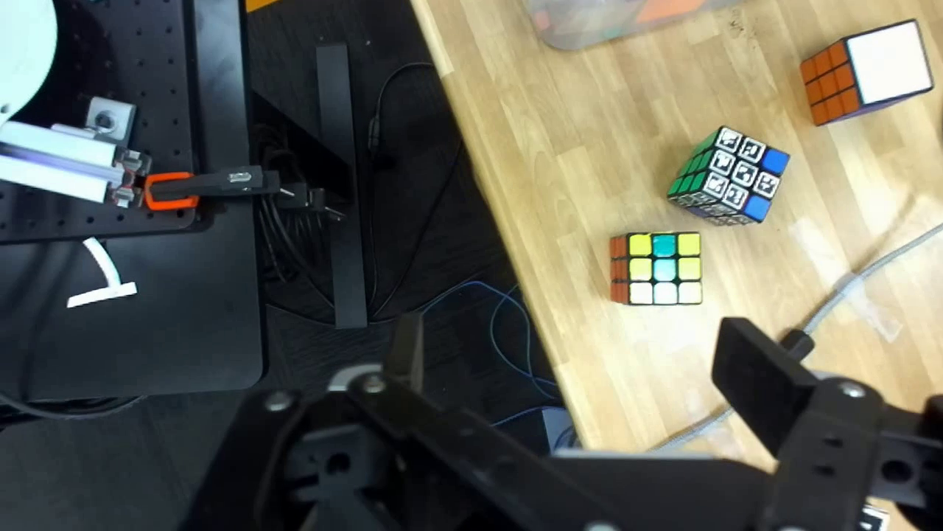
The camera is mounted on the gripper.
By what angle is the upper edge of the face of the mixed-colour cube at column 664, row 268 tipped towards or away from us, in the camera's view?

away by 2°

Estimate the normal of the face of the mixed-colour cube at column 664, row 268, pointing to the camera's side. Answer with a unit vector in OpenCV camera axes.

[-0.09, -0.03, -1.00]

